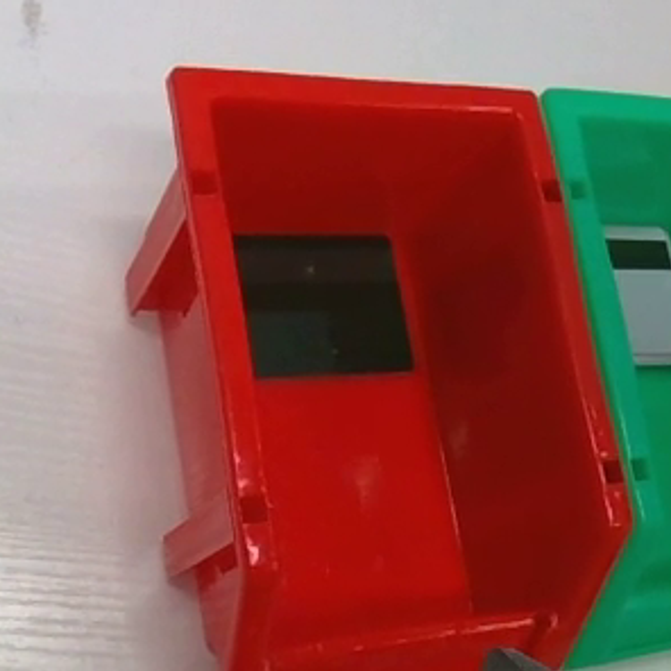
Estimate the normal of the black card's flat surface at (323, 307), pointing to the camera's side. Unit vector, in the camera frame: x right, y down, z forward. x=0.40, y=-0.34, z=-0.85
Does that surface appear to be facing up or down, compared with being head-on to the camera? Up
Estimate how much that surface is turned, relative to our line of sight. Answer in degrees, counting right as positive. 25
